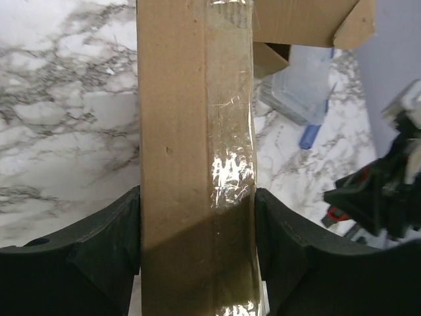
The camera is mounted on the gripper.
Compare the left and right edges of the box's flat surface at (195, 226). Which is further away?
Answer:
Right
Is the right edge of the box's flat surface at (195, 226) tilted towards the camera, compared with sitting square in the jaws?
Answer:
Nope
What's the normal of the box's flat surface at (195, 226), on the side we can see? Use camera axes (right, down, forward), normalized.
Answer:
[0.21, -0.18, -0.96]
